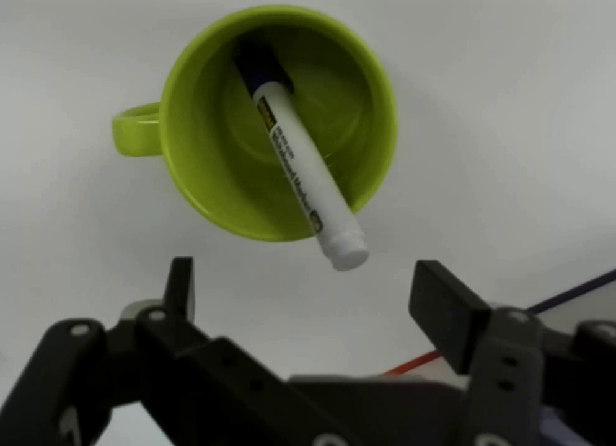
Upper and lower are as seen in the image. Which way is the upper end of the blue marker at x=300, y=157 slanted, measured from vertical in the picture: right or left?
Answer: Left.
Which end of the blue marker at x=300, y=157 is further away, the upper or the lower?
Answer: Upper.
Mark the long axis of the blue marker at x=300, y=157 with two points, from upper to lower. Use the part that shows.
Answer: x=245, y=42 and x=353, y=268
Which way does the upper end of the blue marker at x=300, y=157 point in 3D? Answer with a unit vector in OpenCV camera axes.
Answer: (-0.32, -0.75, 0.59)
